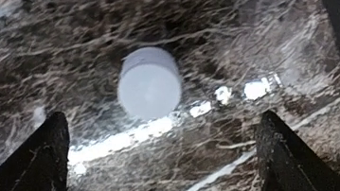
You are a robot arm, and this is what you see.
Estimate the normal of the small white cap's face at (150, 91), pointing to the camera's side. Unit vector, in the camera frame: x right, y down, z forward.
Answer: [0.06, 0.39, -0.92]
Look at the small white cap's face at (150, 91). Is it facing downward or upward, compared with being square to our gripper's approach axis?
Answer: upward
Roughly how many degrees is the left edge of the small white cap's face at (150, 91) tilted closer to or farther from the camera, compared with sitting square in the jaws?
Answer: closer to the camera by 2 deg
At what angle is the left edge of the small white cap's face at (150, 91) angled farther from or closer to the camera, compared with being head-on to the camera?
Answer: 0 deg
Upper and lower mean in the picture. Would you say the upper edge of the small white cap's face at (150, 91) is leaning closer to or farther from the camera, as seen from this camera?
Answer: closer to the camera
